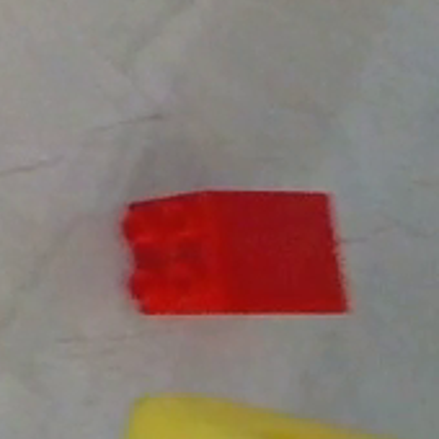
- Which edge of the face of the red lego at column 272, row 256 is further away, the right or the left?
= the right edge
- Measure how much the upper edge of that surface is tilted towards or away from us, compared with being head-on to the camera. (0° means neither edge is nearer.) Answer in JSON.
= {"direction": "away", "degrees": 1}
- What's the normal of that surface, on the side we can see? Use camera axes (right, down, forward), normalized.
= (0.63, -0.04, -0.77)
